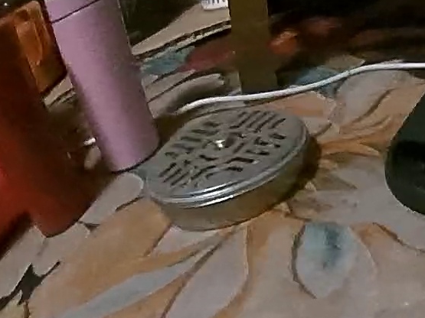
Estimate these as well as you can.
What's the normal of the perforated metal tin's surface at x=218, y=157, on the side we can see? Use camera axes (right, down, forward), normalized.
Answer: (-0.30, -0.81, -0.50)
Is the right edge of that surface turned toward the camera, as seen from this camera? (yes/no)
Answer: Yes.
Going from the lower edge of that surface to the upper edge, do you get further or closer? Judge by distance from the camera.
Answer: Further.
